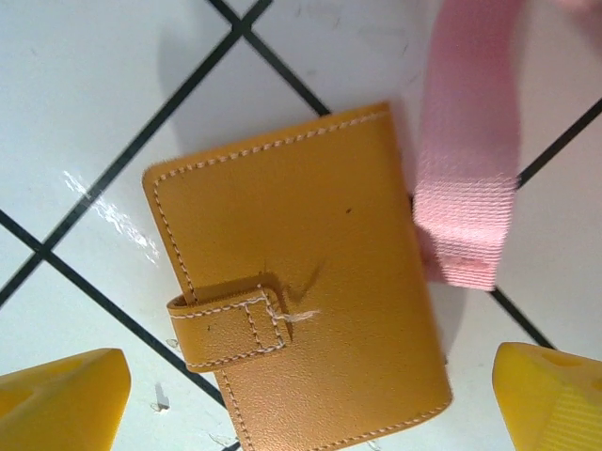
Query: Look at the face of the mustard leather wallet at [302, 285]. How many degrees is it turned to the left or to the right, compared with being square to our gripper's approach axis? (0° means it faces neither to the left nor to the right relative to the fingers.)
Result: 4° to the right
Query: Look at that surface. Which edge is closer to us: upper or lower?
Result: The upper edge
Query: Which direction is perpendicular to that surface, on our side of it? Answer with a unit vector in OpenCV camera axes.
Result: (0.05, 0.14, -0.99)
